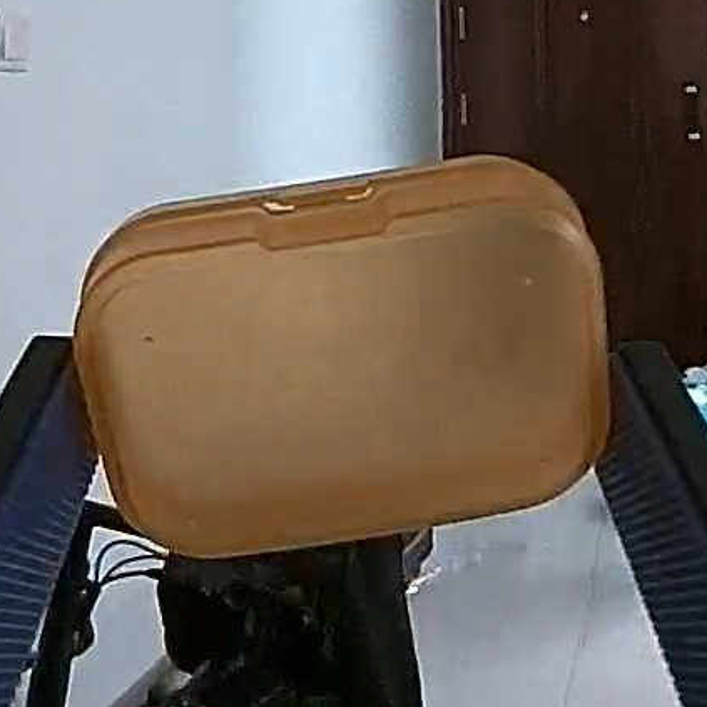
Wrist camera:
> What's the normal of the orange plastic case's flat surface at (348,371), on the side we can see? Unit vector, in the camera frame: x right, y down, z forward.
(0.04, 0.38, -0.92)
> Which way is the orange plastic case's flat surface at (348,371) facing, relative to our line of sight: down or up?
Down
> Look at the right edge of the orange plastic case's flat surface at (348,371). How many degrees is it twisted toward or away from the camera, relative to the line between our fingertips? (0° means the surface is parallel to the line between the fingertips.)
1 degree away
